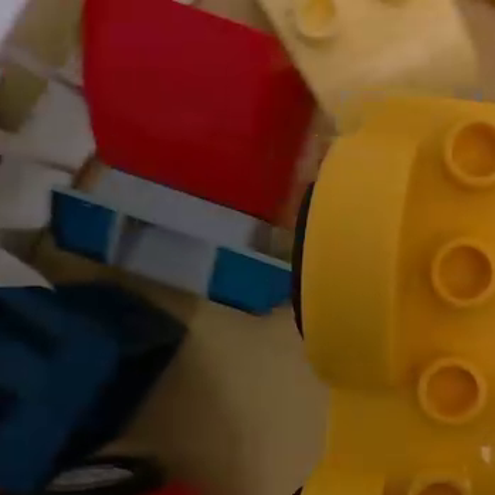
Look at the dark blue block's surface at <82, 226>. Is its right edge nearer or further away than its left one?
nearer
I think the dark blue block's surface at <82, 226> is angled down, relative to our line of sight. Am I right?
yep
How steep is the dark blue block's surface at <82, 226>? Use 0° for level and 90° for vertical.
14°
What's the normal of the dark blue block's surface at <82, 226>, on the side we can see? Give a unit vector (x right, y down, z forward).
(-0.36, 0.14, -0.92)
